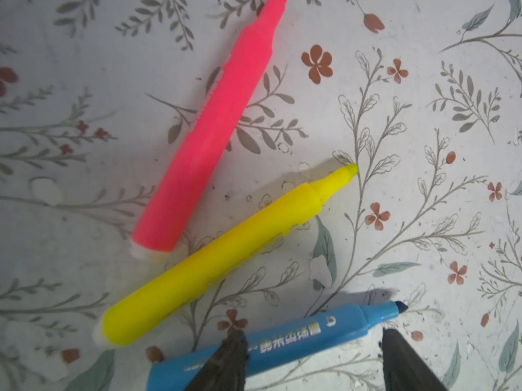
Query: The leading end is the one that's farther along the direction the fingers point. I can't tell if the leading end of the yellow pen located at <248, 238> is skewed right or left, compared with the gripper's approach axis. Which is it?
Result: right
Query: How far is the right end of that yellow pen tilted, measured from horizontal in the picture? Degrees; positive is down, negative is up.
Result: -34
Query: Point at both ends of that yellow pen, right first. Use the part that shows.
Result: <356, 166> and <93, 340>
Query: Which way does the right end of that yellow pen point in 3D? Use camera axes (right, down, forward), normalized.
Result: x=0.85, y=-0.52, z=0.06
